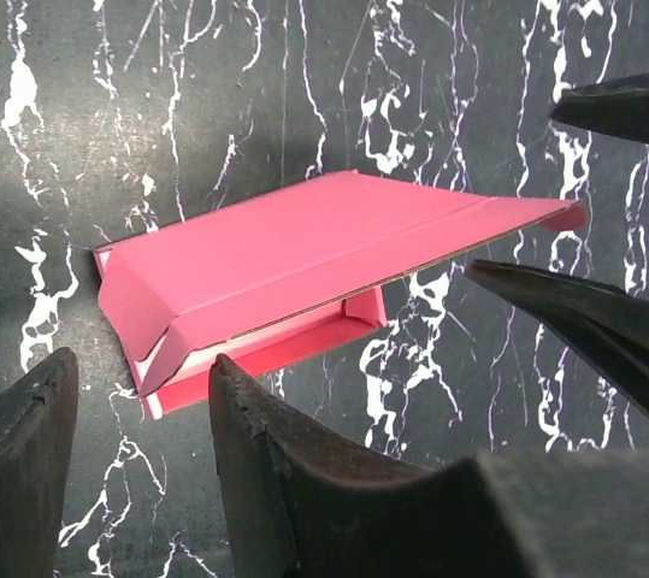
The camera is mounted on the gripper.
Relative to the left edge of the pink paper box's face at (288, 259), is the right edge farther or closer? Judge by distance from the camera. closer
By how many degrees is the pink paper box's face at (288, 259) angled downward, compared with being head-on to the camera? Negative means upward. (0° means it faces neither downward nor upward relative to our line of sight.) -68
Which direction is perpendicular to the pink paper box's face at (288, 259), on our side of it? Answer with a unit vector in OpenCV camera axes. x=-0.08, y=-0.90, z=-0.43
